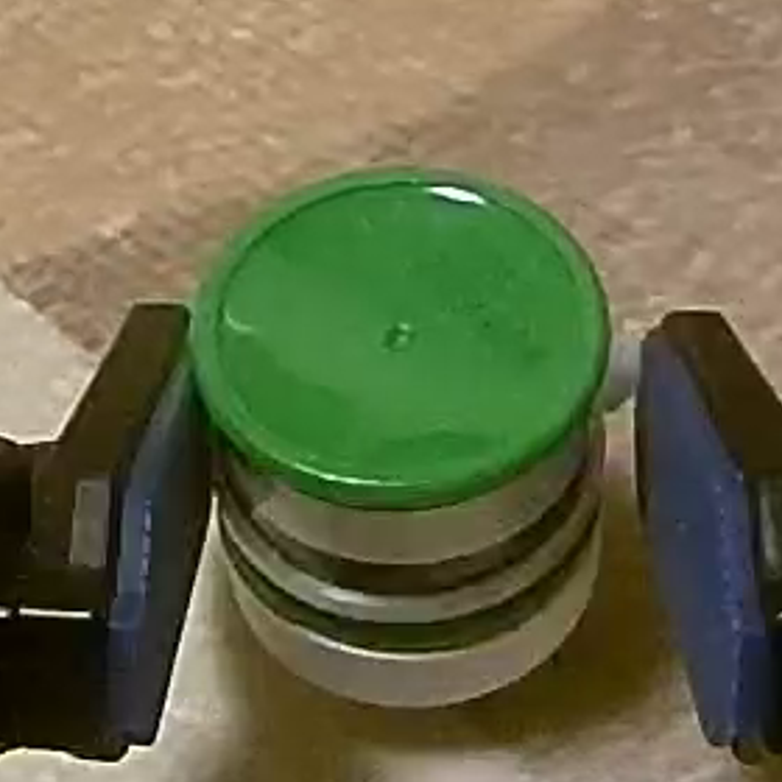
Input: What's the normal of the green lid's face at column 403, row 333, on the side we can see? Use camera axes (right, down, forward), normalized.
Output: [-0.02, -0.57, -0.82]
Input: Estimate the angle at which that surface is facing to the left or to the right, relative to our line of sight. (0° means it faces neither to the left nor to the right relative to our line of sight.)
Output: 1 degree to the left
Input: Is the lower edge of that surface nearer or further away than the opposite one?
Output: Nearer
